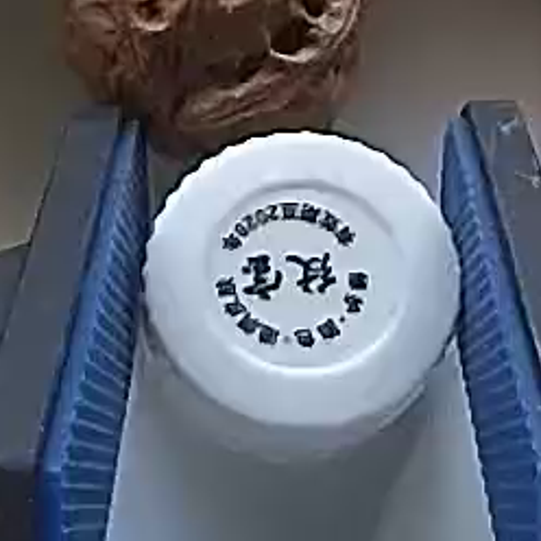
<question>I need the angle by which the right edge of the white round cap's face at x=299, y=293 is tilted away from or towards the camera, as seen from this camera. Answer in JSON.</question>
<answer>{"direction": "away", "degrees": 4}</answer>
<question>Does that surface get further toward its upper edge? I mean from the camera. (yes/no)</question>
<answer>yes</answer>
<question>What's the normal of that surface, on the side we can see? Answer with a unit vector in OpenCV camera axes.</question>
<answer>[0.05, -0.22, -0.97]</answer>
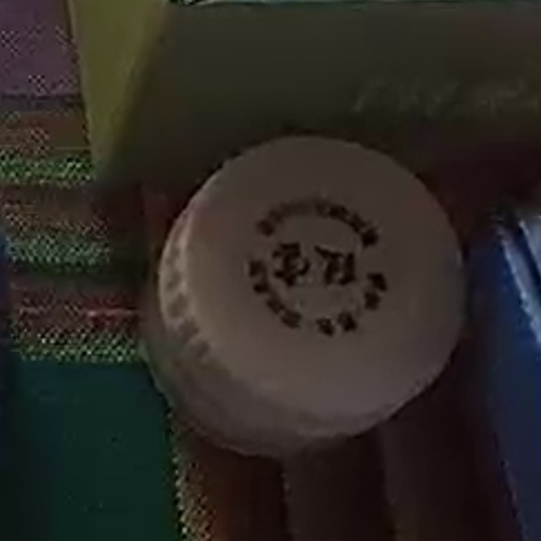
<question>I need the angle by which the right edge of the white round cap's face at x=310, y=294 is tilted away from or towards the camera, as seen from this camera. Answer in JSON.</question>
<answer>{"direction": "away", "degrees": 17}</answer>
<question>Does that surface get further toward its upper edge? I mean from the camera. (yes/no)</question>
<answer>yes</answer>
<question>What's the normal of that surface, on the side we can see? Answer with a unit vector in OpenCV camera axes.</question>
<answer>[0.26, -0.29, -0.92]</answer>
